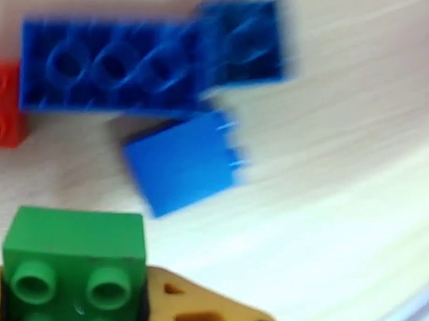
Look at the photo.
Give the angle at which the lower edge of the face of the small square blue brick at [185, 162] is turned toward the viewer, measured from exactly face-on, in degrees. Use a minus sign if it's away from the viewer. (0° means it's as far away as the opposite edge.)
-14
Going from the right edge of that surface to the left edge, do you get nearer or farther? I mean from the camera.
Nearer
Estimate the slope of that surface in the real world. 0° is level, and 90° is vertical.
0°
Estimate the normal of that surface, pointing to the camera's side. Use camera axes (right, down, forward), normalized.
(0.26, 0.23, -0.94)
